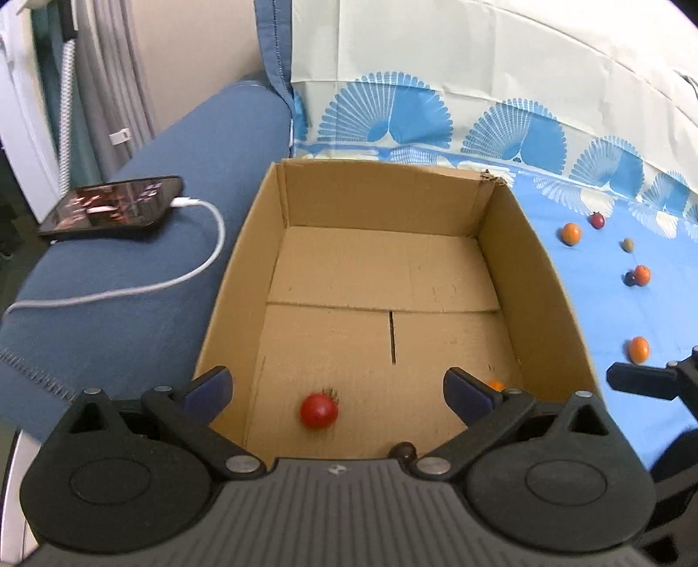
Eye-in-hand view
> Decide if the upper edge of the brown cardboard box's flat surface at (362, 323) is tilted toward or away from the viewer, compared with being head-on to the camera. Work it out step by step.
Normal (right, down, forward): x=0.04, y=-0.64, z=-0.77
Result: away
